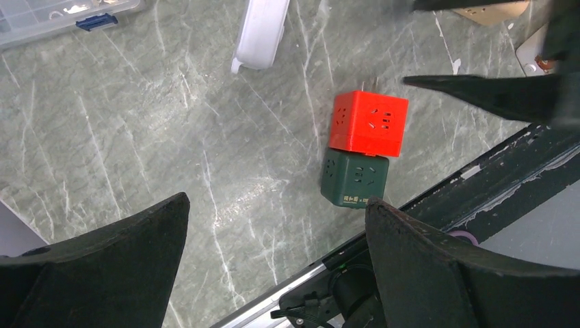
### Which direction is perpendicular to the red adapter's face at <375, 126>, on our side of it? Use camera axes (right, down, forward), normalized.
(0.20, 0.15, -0.97)

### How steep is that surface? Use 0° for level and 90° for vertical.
7 degrees.

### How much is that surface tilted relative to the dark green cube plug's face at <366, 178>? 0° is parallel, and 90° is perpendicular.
5 degrees.

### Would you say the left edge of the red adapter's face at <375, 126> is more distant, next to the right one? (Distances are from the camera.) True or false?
False.

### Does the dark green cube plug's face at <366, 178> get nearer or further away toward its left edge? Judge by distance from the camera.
Nearer.

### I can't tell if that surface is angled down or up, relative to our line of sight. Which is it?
Down.

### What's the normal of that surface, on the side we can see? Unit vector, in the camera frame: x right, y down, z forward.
(0.24, 0.22, -0.94)

